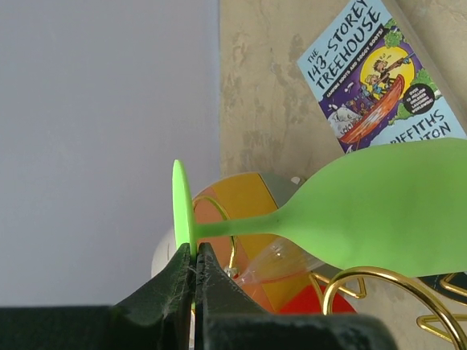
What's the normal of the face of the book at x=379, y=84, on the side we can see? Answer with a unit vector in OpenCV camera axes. x=-0.79, y=0.26, z=-0.55
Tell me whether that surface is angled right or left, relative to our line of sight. Left.
